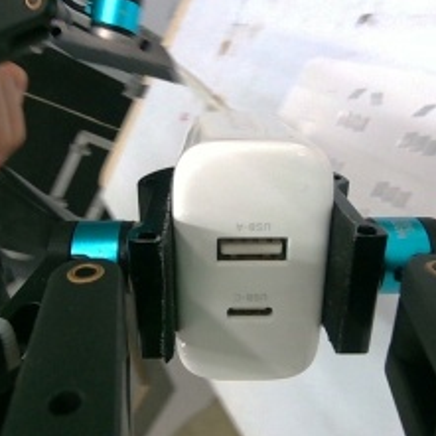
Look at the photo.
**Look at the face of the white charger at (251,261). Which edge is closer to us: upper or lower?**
Upper

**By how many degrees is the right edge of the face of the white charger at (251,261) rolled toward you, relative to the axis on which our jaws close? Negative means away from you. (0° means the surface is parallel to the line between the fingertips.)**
2

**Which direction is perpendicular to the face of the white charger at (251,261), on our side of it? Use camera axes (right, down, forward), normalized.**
x=0.02, y=0.28, z=-0.96

